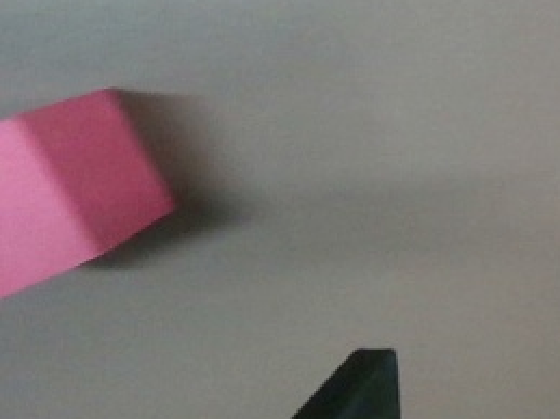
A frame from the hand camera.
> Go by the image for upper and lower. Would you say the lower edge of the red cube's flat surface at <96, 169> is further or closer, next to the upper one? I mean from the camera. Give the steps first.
Normal (right, down, forward): [0.84, -0.37, -0.39]
Result: closer
